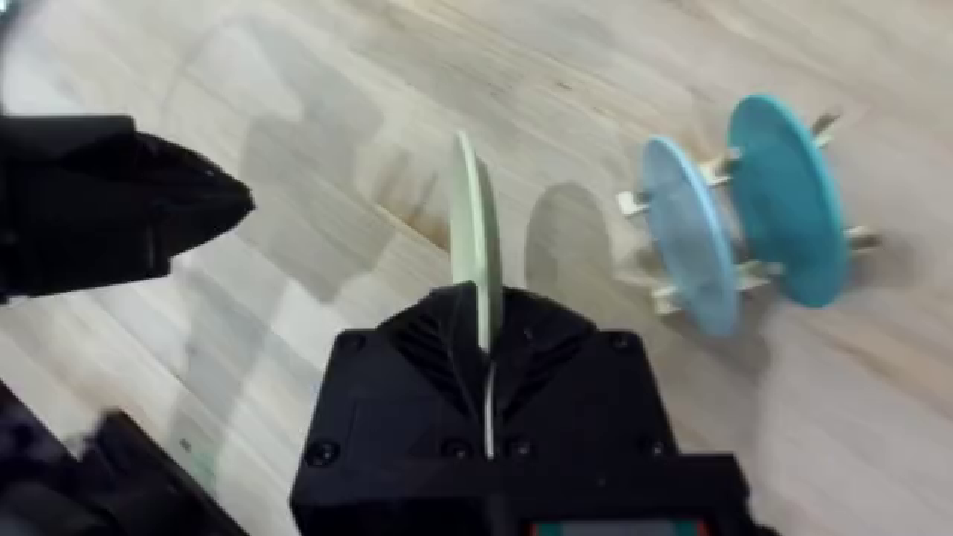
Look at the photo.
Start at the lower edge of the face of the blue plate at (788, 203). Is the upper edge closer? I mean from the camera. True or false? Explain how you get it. Normal (right, down, forward): [-0.95, 0.28, 0.16]
Result: true
